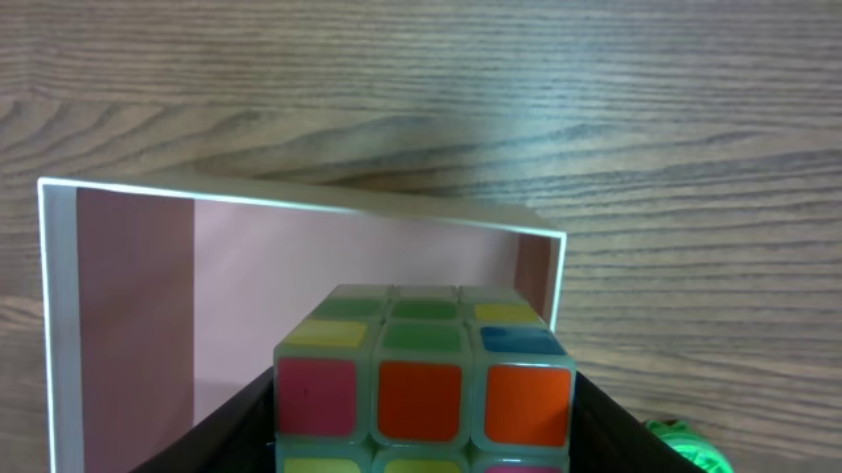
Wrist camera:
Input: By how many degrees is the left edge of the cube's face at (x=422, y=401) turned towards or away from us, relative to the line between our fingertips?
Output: 0°
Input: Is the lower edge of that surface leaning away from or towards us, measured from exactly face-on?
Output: Away from us
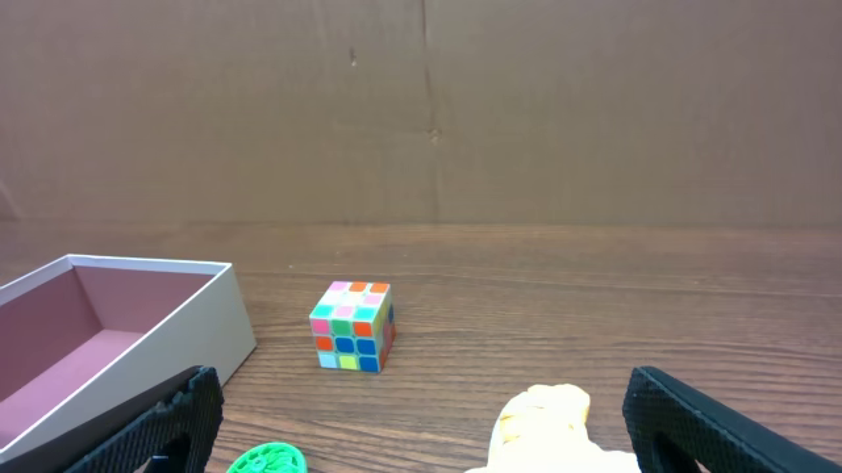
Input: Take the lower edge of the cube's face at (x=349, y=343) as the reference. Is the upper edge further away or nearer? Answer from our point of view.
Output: Nearer
